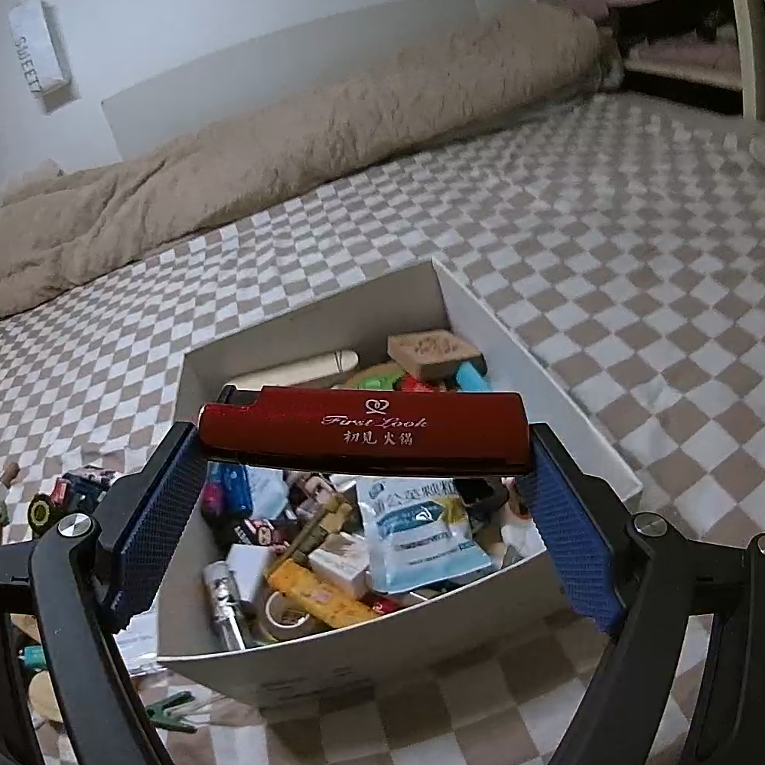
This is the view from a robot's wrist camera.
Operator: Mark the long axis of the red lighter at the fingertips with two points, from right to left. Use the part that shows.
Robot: [531, 436] and [196, 425]
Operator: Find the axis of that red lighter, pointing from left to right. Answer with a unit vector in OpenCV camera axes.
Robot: (1.00, 0.02, -0.02)
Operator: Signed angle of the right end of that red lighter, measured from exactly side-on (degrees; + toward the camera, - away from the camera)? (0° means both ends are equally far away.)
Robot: 3
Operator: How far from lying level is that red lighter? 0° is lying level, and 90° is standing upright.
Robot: 16 degrees
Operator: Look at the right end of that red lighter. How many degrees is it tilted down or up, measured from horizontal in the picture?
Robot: down by 2 degrees
